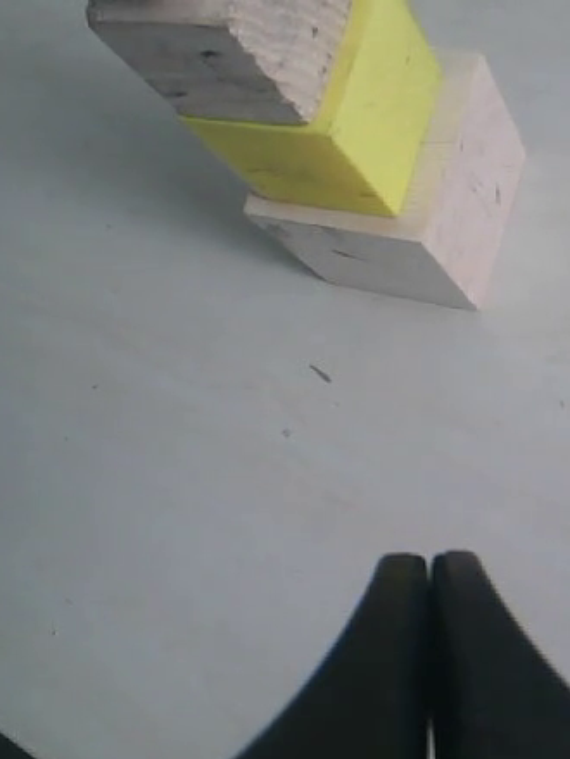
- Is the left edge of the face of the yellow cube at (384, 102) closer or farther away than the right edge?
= Closer
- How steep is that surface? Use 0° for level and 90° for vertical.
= 90°
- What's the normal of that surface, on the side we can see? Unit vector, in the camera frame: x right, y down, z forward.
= (0.82, 0.21, -0.54)
